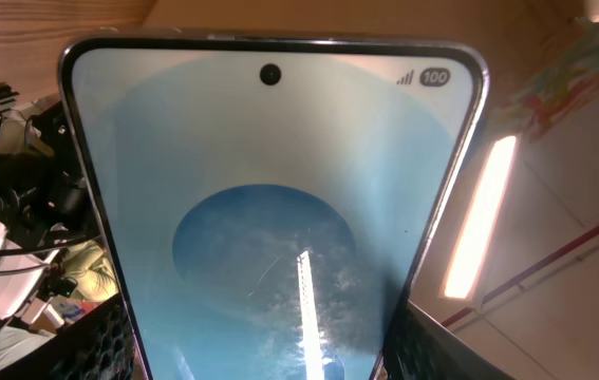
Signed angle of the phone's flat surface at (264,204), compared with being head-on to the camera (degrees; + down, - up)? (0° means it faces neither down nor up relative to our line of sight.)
33
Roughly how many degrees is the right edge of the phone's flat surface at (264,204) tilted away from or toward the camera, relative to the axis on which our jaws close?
2 deg toward.
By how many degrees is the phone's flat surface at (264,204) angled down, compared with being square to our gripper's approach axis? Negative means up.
4
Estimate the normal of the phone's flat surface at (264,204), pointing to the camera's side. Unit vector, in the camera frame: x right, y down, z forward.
(0.05, 0.50, -0.86)
